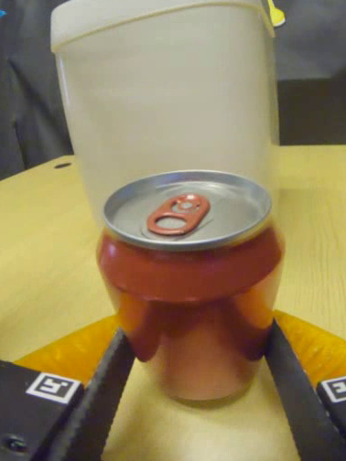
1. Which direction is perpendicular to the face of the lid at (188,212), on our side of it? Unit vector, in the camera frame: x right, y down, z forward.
[-0.09, -0.79, -0.60]
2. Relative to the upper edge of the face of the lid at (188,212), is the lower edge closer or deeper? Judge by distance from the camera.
Closer.
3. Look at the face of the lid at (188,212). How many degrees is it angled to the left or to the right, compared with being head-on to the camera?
6° left.
